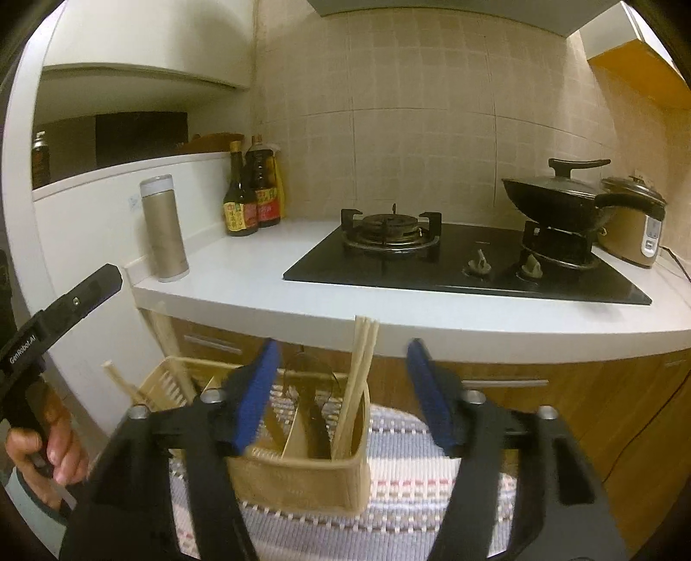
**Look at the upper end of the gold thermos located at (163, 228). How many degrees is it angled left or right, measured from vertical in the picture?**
left by 11 deg

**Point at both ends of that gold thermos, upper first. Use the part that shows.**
(155, 176) and (175, 280)

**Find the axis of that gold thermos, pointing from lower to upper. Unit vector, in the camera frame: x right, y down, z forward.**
x=-0.04, y=-0.91, z=-0.41

